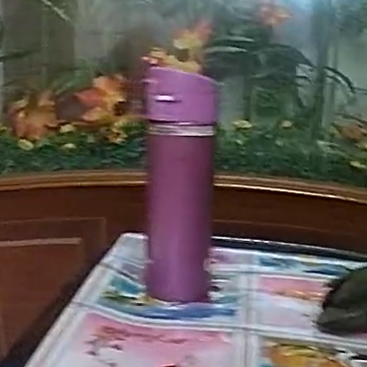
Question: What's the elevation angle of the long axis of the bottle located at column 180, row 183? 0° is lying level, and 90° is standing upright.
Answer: 86°

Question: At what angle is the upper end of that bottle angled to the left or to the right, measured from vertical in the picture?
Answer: right by 1°

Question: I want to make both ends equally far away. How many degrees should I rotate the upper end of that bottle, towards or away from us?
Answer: turn it away from us by 11°

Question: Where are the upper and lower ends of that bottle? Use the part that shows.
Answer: column 182, row 66 and column 178, row 302

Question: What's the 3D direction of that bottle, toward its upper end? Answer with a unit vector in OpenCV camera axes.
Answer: x=0.01, y=-0.98, z=-0.19

